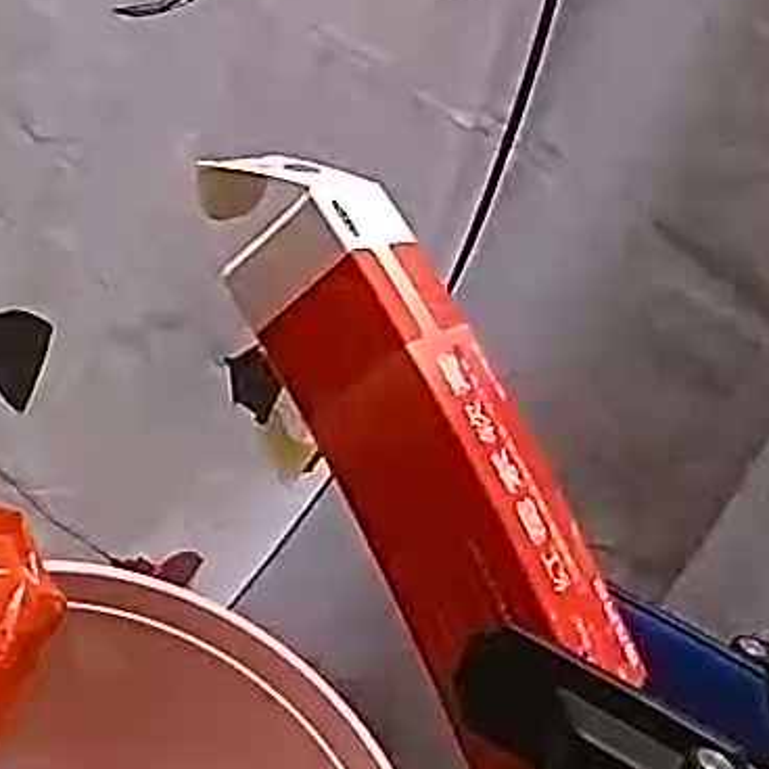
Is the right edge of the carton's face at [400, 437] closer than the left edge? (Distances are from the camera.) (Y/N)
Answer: Y
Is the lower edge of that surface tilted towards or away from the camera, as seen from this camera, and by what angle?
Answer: 8° away from the camera
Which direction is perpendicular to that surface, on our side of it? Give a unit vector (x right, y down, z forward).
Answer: (-0.34, 0.09, -0.94)
